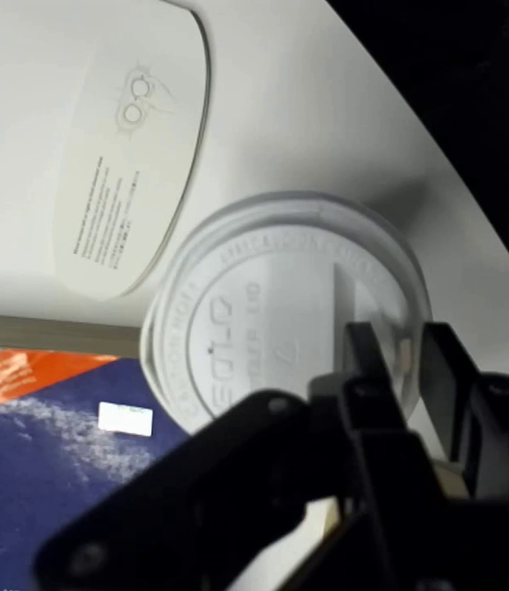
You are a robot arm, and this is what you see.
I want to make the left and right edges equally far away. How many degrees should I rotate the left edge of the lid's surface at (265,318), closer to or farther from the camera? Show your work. Normal (right, down, forward): (-0.14, 0.23, -0.96)
Result: Turn it closer to the camera by 7 degrees.
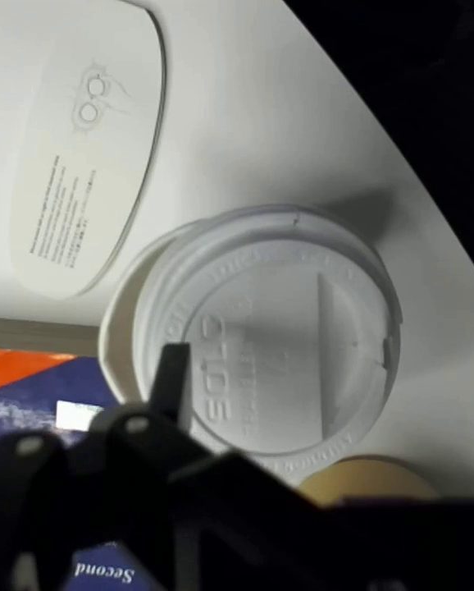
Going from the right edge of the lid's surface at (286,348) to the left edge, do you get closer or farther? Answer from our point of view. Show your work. Normal (right, down, forward): (0.17, 0.19, -0.97)
Result: Closer.
